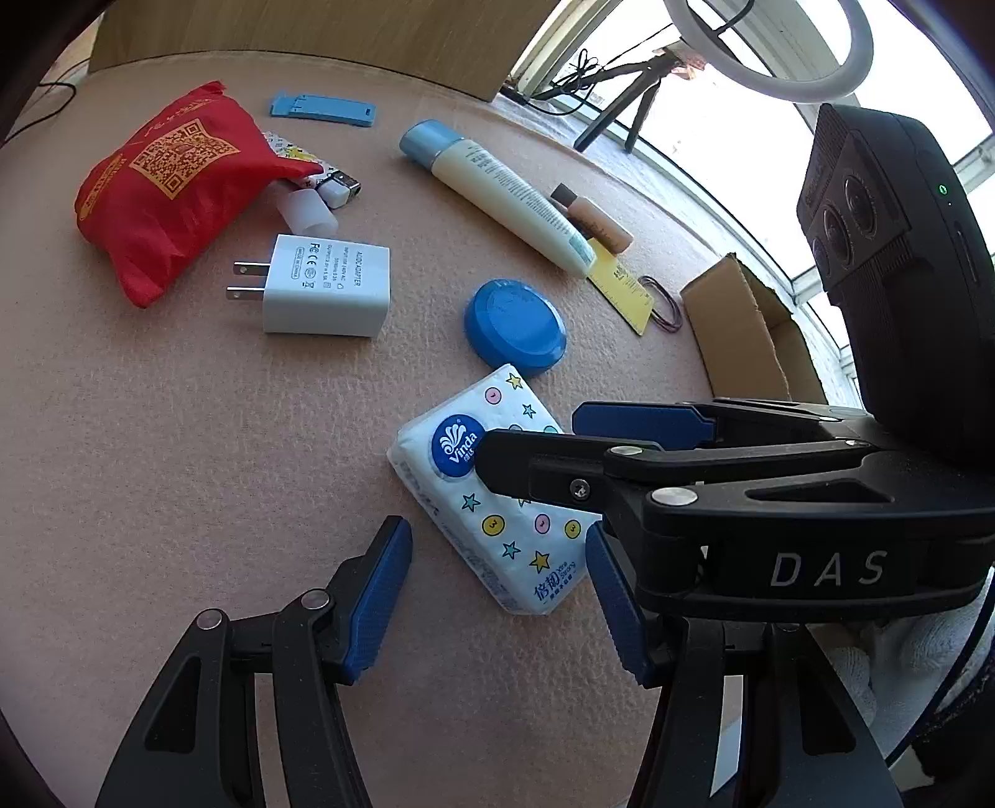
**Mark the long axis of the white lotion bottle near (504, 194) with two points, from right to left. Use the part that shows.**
(591, 271) and (410, 126)

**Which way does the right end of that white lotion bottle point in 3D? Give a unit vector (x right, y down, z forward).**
[0.75, 0.64, 0.19]

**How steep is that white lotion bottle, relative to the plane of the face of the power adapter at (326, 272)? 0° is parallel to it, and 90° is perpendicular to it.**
2 deg

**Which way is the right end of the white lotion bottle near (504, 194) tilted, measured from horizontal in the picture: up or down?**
Down

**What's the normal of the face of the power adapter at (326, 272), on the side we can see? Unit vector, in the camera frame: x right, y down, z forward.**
[0.49, -0.39, -0.78]

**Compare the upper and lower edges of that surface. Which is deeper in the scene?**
Upper

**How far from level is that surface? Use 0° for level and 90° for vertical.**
1 deg

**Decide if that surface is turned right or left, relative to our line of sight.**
Right

